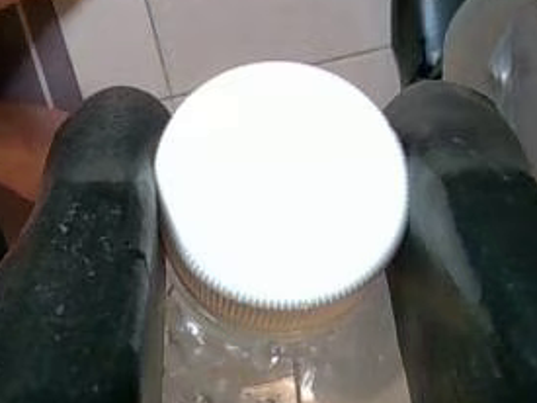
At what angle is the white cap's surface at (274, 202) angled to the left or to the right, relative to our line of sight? right by 1 degree
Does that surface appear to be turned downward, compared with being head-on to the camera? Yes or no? no
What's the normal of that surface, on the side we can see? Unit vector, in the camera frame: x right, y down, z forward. x=0.02, y=-0.33, z=-0.94
